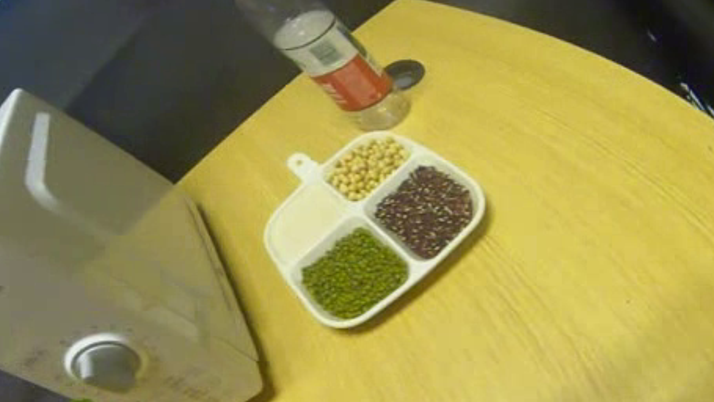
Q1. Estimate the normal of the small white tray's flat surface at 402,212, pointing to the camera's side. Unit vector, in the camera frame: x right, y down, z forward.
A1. (-0.44, -0.55, -0.71)

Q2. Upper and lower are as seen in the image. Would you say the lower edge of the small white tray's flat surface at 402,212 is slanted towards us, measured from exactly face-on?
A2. yes

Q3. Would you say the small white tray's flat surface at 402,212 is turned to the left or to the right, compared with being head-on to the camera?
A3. to the left

